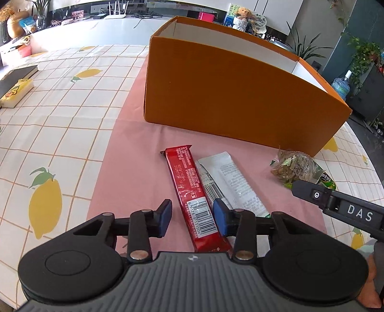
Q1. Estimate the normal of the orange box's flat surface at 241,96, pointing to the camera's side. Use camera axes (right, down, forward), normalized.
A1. [-0.04, 0.77, -0.63]

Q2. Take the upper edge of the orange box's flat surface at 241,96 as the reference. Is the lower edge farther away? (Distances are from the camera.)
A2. yes

